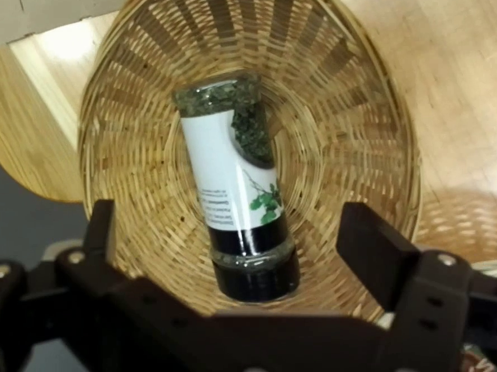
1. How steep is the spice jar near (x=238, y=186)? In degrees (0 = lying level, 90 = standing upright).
0 degrees
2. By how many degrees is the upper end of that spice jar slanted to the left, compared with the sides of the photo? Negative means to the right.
13
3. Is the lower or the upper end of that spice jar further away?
the lower end
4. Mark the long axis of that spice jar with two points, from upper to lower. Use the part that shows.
(x=213, y=77) and (x=264, y=301)
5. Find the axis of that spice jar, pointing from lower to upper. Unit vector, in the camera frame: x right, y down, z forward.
(-0.20, -0.94, -0.29)
